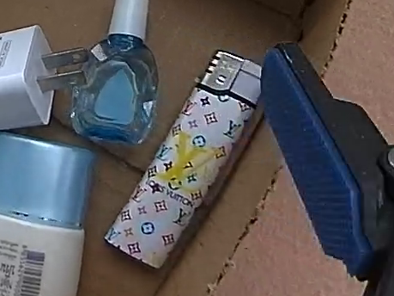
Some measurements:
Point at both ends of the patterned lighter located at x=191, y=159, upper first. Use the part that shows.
x=246, y=58 and x=131, y=257

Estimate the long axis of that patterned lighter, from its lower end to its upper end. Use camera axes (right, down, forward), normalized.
(0.47, -0.88, 0.04)

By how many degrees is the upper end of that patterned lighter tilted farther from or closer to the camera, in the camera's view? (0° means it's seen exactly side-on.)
1 degree farther

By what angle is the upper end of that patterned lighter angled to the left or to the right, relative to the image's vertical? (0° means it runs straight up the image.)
30 degrees right

